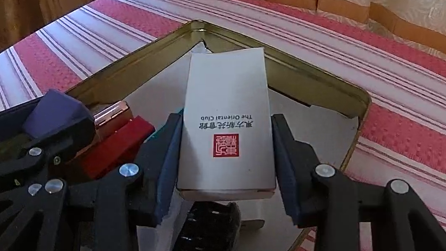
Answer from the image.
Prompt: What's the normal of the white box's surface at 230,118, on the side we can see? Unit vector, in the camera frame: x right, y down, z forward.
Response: [-0.13, -0.44, -0.89]

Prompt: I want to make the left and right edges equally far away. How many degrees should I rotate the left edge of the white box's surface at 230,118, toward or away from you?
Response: turn it 7 deg toward me

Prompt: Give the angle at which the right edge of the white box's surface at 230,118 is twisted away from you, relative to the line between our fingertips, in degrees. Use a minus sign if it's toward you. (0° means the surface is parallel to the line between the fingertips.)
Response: -8

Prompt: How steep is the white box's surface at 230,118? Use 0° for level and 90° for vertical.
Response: 14 deg

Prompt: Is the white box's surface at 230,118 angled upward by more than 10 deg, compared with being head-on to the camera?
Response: yes

